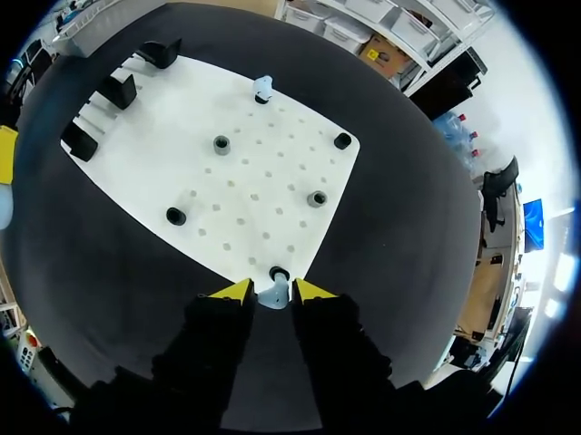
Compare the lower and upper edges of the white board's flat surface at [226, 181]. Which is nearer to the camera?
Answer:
lower
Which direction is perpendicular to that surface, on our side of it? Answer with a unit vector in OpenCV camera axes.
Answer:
(0.25, -0.10, -0.96)
